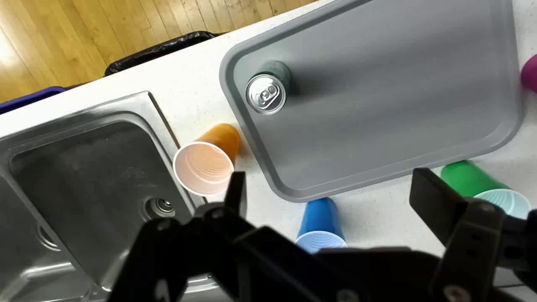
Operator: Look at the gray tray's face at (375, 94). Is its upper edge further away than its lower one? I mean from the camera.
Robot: No
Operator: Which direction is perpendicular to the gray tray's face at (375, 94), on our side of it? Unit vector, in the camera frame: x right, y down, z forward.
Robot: (-0.13, 0.44, -0.89)
